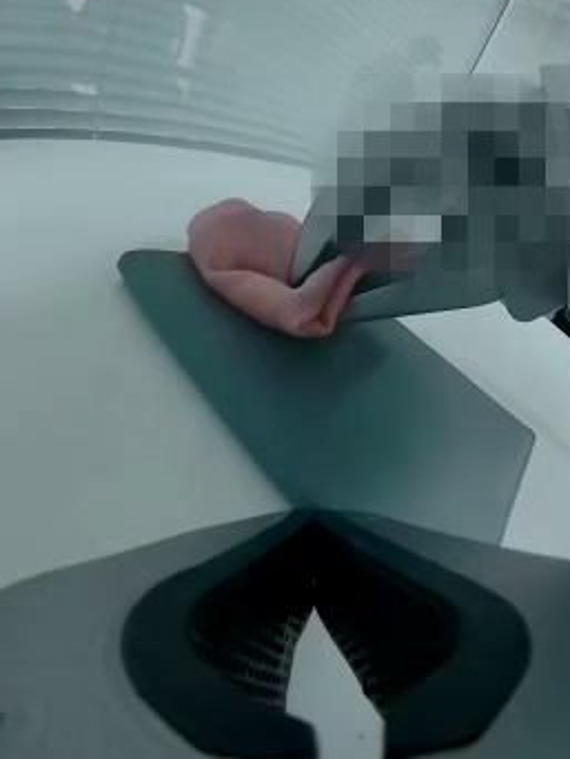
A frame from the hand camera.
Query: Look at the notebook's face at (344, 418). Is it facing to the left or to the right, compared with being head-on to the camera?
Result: right
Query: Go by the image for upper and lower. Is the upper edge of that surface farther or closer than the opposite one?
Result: farther
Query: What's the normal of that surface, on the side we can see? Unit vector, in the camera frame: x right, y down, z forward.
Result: [0.37, -0.60, -0.71]
